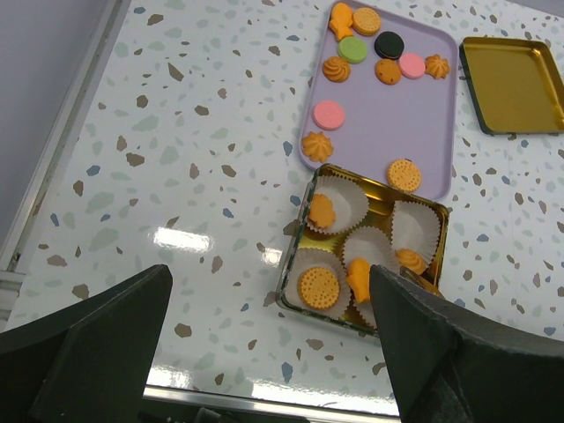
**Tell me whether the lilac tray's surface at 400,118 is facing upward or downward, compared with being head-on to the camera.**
Upward

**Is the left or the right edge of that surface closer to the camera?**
The left edge

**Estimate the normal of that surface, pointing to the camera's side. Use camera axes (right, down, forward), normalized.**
(0.17, -0.29, -0.94)

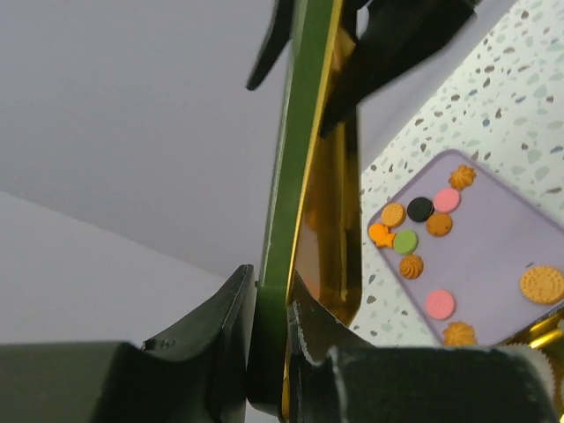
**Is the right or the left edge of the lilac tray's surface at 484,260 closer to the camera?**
The right edge

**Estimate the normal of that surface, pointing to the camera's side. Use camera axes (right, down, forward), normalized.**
(-0.74, -0.41, -0.54)

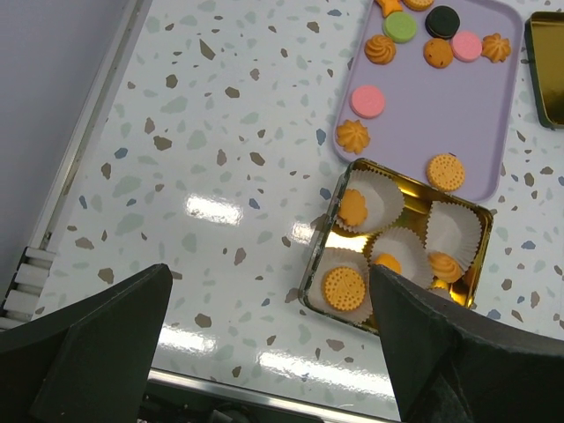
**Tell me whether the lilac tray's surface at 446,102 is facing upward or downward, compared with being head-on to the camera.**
Upward

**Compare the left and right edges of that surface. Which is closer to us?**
The left edge

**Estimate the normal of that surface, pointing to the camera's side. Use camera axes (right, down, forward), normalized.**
(0.09, -0.20, -0.98)

